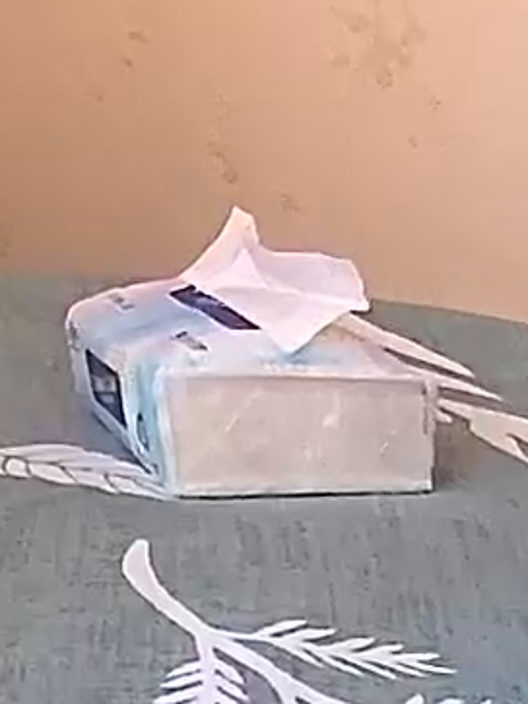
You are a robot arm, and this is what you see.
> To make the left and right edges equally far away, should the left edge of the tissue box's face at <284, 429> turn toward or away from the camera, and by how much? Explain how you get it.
Normal (right, down, forward): x=0.33, y=0.15, z=-0.93
Result: Turn it 20 degrees away from the camera.
